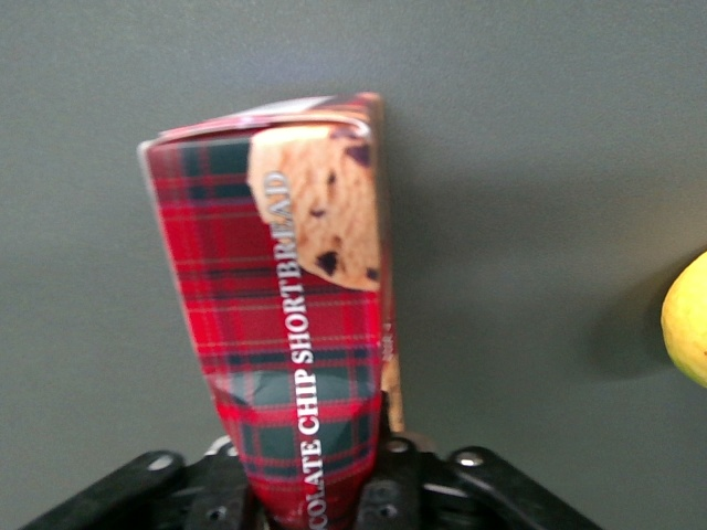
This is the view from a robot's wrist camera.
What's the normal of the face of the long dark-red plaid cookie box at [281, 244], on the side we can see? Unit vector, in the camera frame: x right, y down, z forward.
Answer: [-0.02, 0.37, -0.93]
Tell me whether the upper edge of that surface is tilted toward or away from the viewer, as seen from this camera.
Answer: Toward
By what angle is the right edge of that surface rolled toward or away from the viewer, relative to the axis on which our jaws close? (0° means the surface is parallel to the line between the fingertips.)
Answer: Toward by 1°
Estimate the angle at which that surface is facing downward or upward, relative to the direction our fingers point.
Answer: Down by 13°
